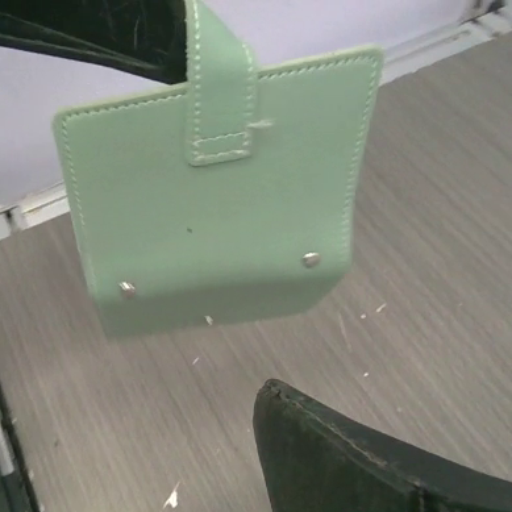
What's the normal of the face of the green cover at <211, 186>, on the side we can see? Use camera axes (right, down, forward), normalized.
[0.37, 0.59, -0.72]

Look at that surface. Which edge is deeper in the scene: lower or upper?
The lower edge

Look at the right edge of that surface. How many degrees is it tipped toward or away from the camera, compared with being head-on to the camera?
Away from the camera by 22°

